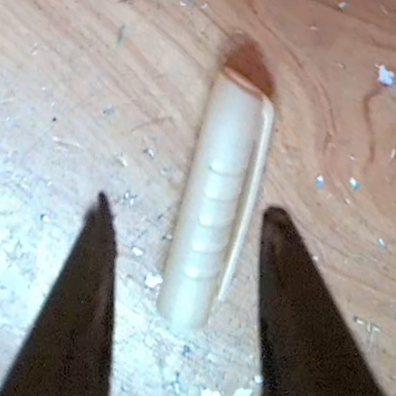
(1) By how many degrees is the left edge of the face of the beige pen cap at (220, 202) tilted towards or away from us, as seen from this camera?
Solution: towards us by 6 degrees
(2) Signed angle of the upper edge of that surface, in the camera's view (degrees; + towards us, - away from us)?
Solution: 28
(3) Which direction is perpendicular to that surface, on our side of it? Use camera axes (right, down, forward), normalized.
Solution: [0.06, 0.46, -0.88]
